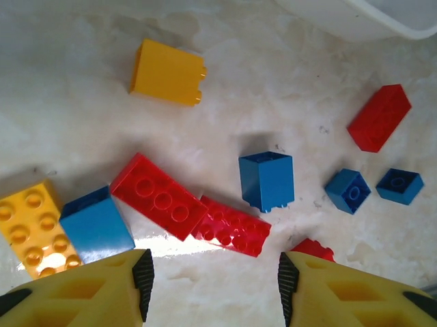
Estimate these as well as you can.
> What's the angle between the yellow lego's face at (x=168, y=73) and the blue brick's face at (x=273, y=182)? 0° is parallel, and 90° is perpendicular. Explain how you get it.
Normal (right, down, forward): [0.39, 0.18, -0.90]
Other normal: [0.39, 0.17, -0.90]
Result: 1 degree
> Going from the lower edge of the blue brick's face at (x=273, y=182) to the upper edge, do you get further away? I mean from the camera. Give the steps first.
Normal (right, down, forward): [0.39, 0.17, -0.90]
Result: Nope
